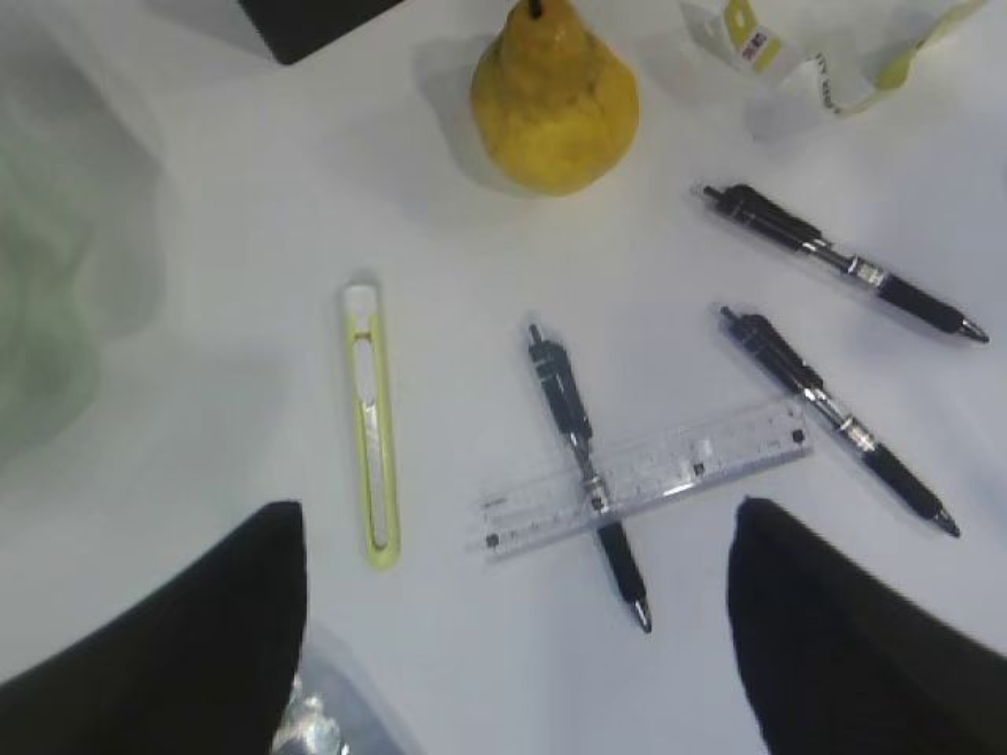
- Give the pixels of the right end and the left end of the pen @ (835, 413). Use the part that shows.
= (958, 535) and (726, 306)
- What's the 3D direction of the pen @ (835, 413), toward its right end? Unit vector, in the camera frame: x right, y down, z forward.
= (0.70, 0.71, 0.00)
